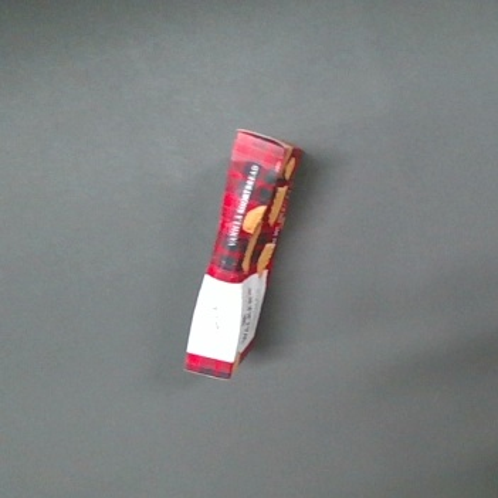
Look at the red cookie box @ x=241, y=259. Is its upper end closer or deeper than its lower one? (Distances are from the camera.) closer
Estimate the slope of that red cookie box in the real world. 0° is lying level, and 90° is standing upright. 3°
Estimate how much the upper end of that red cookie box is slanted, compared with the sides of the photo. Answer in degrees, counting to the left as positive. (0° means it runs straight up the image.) -15
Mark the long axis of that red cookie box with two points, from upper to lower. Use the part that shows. x=273, y=139 and x=210, y=375
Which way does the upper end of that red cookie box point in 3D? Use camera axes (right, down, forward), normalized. (0.26, -0.94, -0.23)
